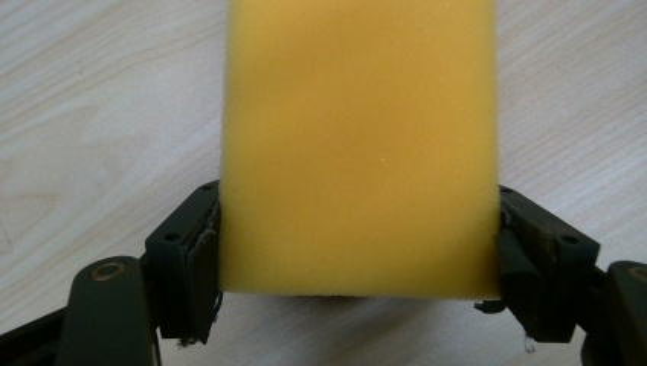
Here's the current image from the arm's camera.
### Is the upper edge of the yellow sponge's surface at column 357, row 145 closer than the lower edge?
No

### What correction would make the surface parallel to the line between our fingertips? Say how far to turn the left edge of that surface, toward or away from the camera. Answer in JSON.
{"turn": "toward", "degrees": 2}

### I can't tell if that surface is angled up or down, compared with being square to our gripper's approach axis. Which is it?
Up

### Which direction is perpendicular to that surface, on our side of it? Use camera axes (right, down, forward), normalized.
(-0.04, -0.07, -1.00)

